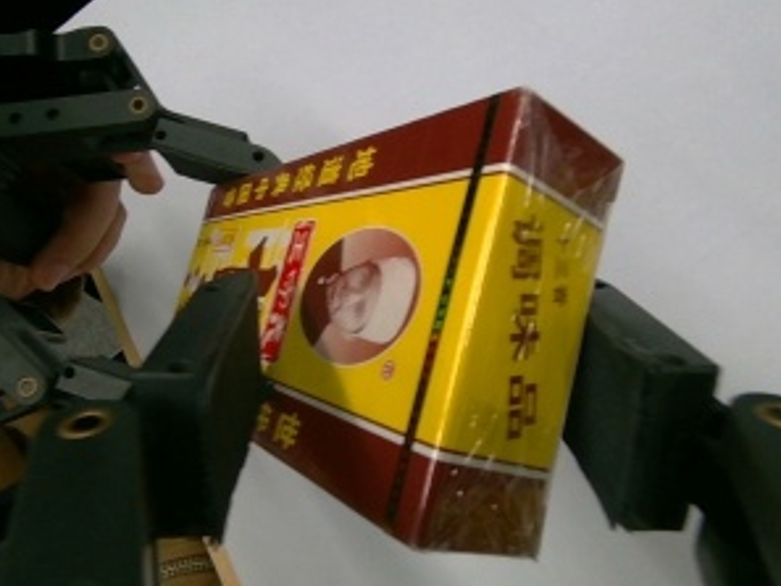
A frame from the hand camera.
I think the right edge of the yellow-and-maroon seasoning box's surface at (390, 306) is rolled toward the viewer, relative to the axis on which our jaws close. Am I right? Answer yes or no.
yes

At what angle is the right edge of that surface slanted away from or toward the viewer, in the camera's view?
50 degrees toward the viewer

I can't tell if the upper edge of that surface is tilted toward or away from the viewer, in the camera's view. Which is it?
away from the viewer

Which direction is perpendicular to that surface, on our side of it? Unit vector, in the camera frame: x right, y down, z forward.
(-0.75, -0.25, -0.61)

